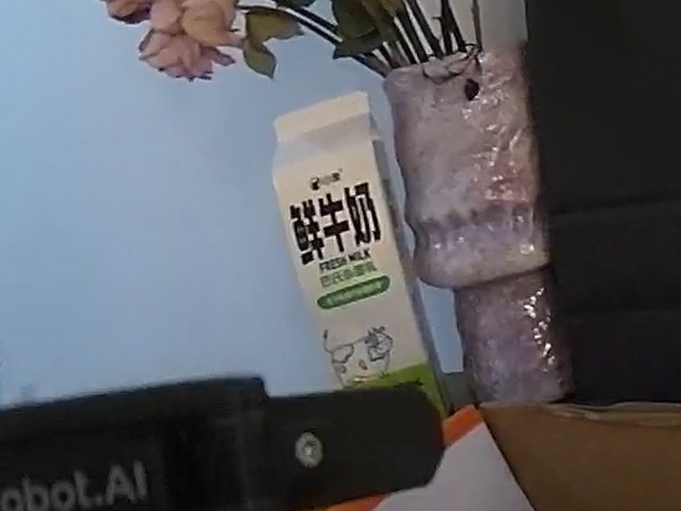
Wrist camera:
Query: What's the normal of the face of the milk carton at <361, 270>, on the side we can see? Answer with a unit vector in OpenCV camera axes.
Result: (-0.16, 0.11, -0.98)
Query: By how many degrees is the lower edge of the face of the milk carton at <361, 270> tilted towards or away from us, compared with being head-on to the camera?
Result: 8 degrees away
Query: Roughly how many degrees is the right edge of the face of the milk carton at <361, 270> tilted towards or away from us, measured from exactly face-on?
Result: 8 degrees towards
